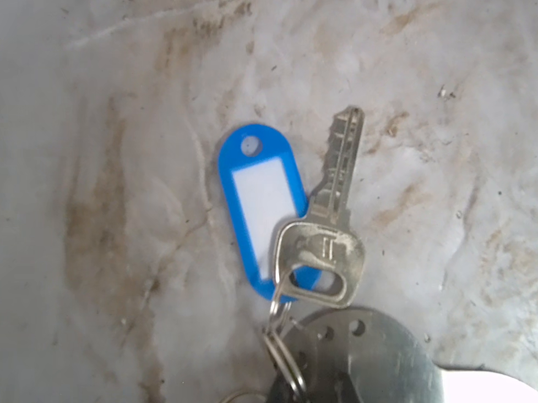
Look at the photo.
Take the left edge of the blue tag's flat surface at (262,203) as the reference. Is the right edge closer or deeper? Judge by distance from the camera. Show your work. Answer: Normal (right, down, forward): (-0.15, -0.10, -0.98)
Result: Closer.
